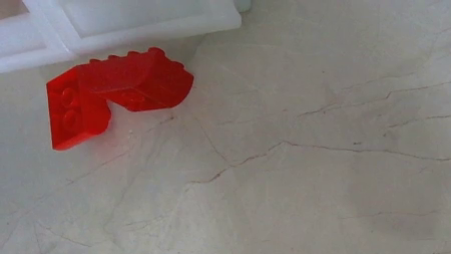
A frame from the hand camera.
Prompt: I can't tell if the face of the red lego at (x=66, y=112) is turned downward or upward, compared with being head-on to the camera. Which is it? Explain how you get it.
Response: Normal (right, down, forward): x=-0.50, y=-0.33, z=-0.80
Result: up

